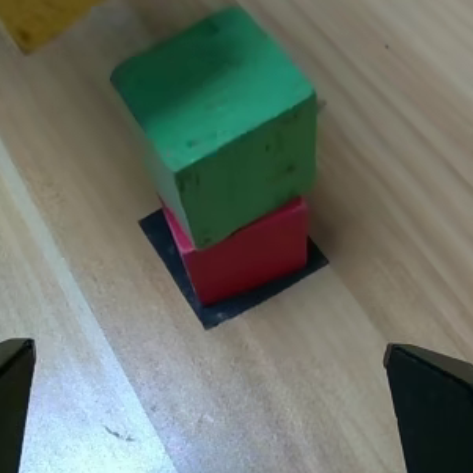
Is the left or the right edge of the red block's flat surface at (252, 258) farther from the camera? right
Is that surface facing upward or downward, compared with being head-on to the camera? down
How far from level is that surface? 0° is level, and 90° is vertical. 87 degrees
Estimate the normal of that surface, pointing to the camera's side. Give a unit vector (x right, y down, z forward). (0.34, 0.76, -0.55)
